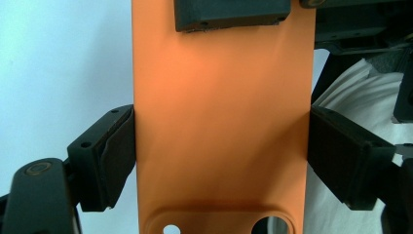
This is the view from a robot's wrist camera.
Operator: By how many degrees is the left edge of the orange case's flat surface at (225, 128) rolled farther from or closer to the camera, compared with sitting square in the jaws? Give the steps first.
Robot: Normal (right, down, forward): [0.03, 0.08, -1.00]
Line between the fingertips: [1.00, 0.00, 0.00]
Result: closer by 2 deg
